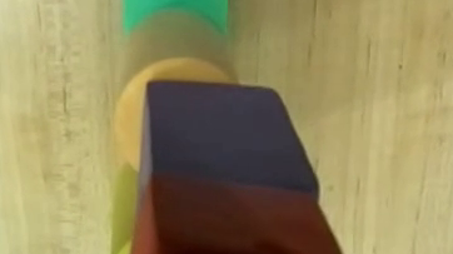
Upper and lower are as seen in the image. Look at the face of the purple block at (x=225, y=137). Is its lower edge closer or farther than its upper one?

closer

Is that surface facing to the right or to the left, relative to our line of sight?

right

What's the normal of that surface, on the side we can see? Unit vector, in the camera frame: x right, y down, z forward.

x=0.14, y=-0.94, z=-0.32

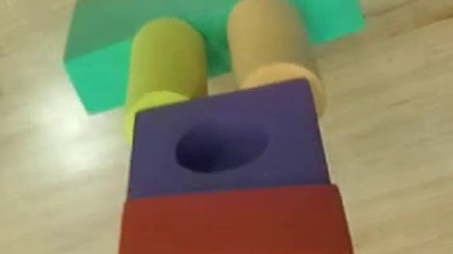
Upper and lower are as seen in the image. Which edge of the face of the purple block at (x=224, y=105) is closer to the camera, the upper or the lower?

lower

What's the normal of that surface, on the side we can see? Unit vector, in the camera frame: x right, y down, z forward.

x=-0.20, y=-0.81, z=-0.55

